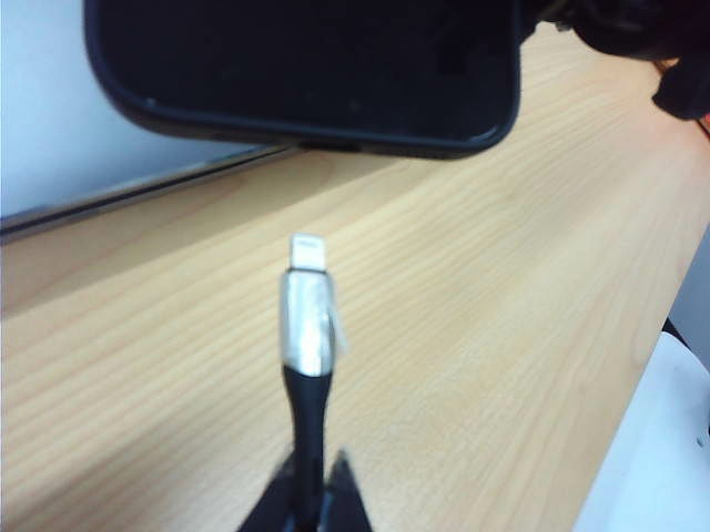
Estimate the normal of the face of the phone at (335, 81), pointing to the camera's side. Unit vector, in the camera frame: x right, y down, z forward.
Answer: x=0.32, y=-0.07, z=-0.95
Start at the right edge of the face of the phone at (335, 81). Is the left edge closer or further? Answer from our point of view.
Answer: Closer
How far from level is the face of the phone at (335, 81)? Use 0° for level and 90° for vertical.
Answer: 28°
